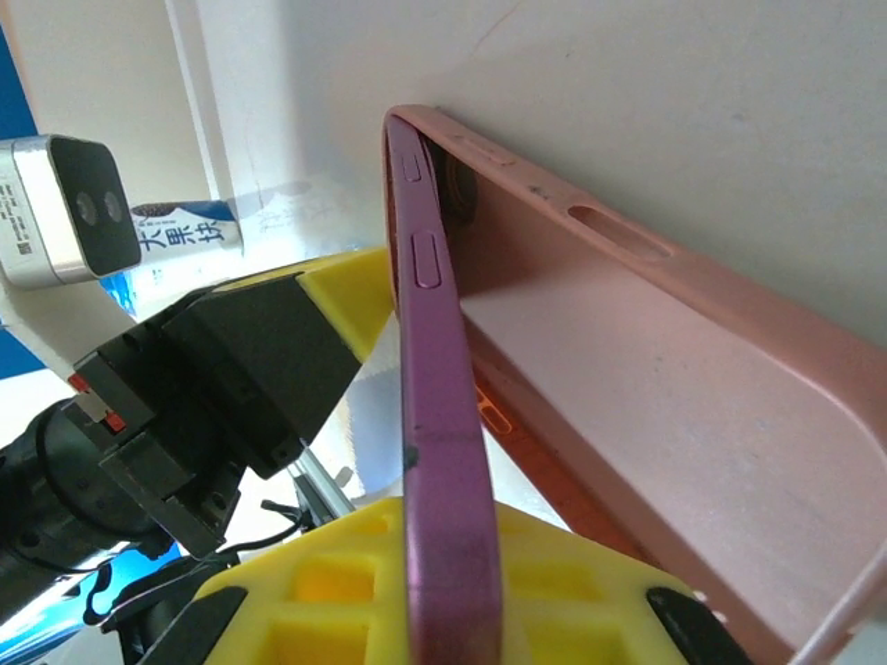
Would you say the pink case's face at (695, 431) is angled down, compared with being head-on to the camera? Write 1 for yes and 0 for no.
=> 1
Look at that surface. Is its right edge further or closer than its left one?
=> closer
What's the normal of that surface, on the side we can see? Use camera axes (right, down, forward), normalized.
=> [-0.86, 0.26, -0.43]
